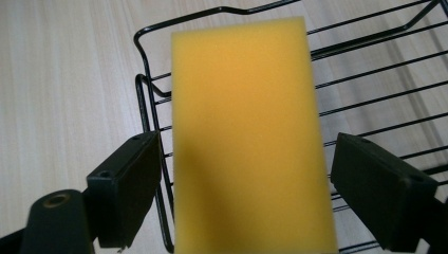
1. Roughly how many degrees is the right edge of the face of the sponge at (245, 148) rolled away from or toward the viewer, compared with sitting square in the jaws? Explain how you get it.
Normal (right, down, forward): x=-0.09, y=-0.19, z=-0.98
Line between the fingertips: x=1.00, y=0.01, z=0.01
Result: 6° toward the viewer.
